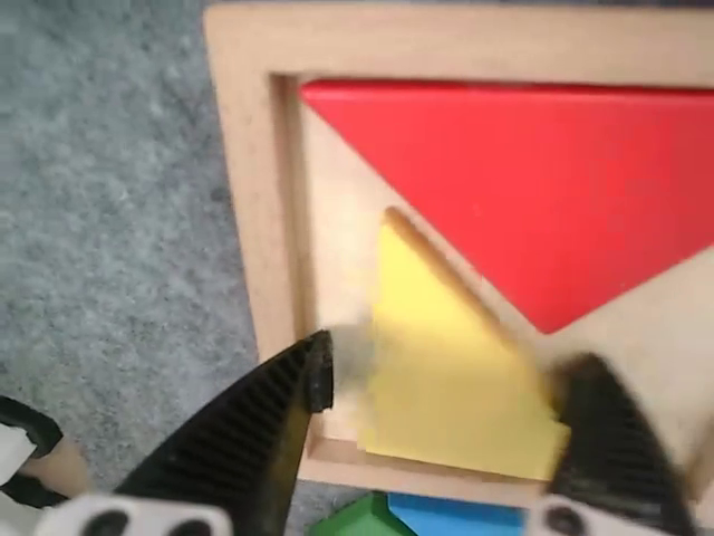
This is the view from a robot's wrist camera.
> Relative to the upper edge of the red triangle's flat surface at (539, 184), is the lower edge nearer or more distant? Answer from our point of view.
more distant
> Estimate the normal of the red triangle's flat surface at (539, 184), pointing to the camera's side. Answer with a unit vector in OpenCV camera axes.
(-0.14, 0.55, -0.82)
